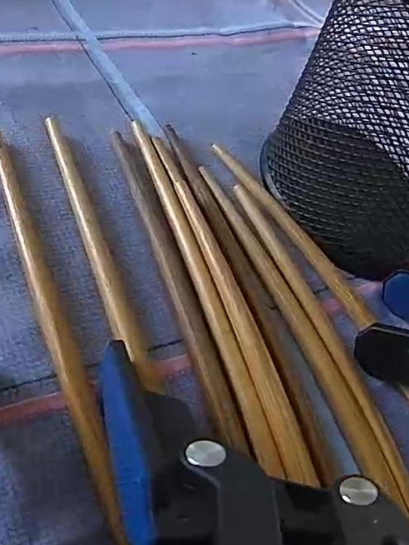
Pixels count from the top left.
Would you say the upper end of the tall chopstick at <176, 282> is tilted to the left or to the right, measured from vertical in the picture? to the left
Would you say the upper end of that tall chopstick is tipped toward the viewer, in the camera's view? no
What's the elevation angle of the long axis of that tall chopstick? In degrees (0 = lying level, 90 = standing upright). 2 deg
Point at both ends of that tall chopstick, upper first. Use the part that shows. <116, 130> and <230, 435>
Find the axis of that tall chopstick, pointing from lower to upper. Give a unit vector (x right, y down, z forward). (-0.35, -0.82, 0.46)
